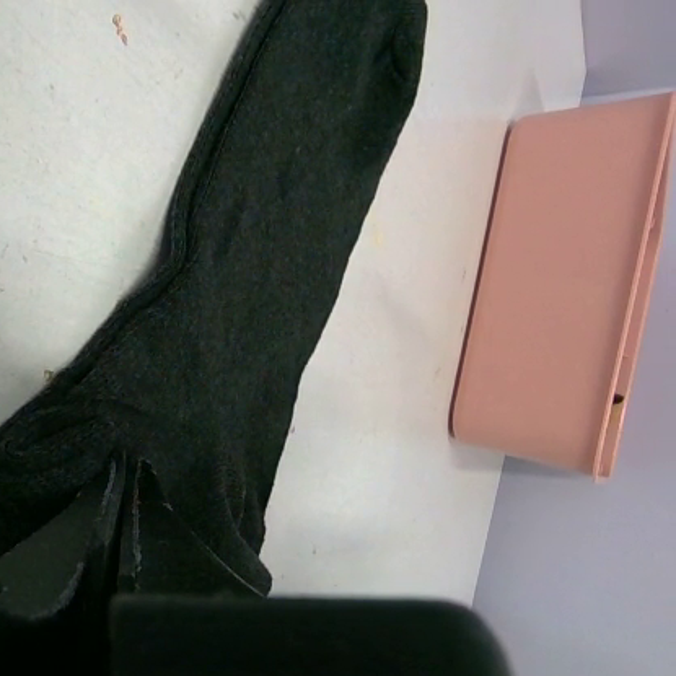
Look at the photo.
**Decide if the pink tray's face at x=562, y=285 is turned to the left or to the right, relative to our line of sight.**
left

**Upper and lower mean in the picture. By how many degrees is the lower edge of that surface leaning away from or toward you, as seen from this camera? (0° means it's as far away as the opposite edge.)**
14° toward

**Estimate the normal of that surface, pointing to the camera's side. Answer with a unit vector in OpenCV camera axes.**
x=-0.45, y=-0.18, z=-0.87

